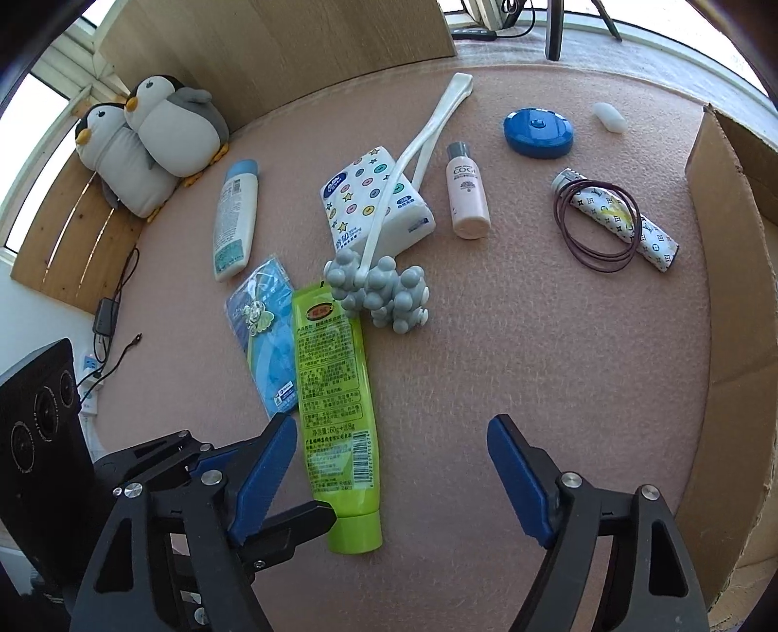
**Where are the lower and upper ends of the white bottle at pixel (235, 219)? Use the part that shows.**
(229, 281) and (247, 159)

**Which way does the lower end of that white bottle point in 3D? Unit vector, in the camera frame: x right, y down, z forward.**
[0.17, 0.92, -0.35]

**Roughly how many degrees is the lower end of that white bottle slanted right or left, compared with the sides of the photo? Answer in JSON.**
{"direction": "left", "degrees": 8}

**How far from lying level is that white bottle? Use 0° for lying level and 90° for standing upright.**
4 deg

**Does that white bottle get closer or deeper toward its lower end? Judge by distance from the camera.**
Closer

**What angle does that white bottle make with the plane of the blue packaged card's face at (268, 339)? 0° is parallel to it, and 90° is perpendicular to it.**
1 deg

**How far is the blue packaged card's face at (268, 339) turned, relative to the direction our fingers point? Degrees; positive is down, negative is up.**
-29

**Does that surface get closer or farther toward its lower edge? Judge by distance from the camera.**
Closer

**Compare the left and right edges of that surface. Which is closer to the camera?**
Right

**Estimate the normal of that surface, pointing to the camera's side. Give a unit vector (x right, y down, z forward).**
[-0.31, -0.30, -0.90]

